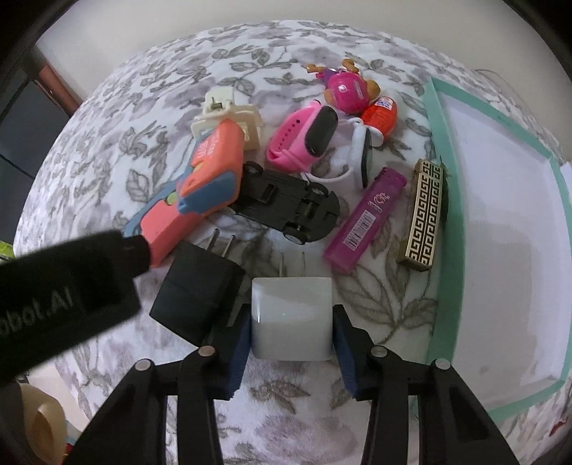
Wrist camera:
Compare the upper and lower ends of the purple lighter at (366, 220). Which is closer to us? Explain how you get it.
Ends: upper (395, 170); lower (335, 269)
Axis, lower to upper (right, down, forward): [0.59, -0.79, 0.19]
Result: lower

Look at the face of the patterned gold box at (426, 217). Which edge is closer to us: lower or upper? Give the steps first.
Normal (right, down, forward): [-0.13, -0.32, -0.94]
Result: lower

